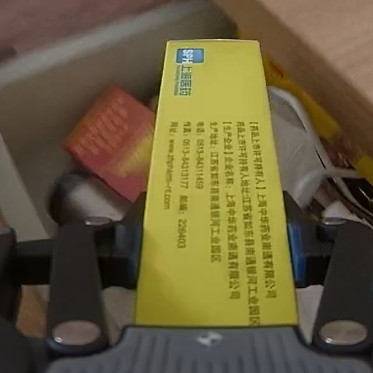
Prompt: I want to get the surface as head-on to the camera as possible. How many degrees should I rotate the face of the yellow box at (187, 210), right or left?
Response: turn it left by 8 degrees

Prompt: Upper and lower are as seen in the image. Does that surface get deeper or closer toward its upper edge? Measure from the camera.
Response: deeper

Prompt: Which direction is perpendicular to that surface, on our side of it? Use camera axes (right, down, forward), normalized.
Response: x=0.11, y=-0.66, z=-0.74

